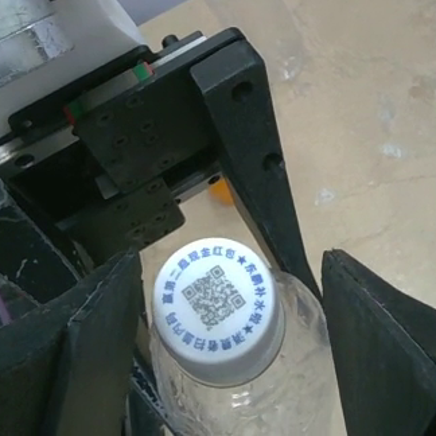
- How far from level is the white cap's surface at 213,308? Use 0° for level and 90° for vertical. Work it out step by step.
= Normal (right, down, forward): [-0.10, -0.29, -0.95]
Up: [-0.41, -0.42, -0.81]
Result: 21 degrees
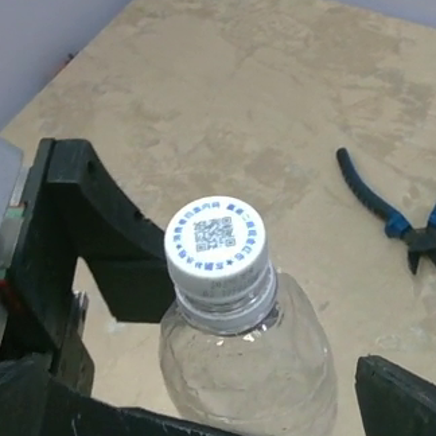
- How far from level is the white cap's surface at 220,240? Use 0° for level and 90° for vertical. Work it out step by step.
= Normal (right, down, forward): [-0.18, -0.57, -0.80]
Up: [-0.26, -0.52, -0.81]
Result: 6 degrees
